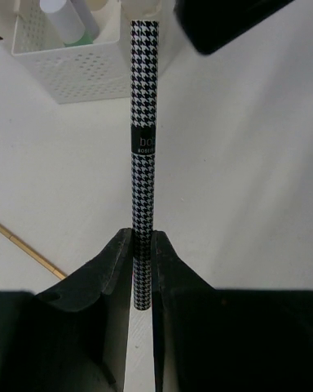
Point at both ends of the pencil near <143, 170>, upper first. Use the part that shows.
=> <144, 20> and <142, 309>
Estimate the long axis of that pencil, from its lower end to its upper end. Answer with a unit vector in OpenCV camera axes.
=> (0.02, -0.88, -0.47)
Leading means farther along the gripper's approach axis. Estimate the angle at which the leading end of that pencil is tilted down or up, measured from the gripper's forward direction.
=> 69° up
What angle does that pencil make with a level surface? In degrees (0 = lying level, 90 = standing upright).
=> 42°
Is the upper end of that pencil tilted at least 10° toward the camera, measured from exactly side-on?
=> yes
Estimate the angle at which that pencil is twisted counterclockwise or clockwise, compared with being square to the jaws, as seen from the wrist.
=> 1° clockwise
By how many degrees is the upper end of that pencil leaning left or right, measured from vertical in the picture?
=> 0°
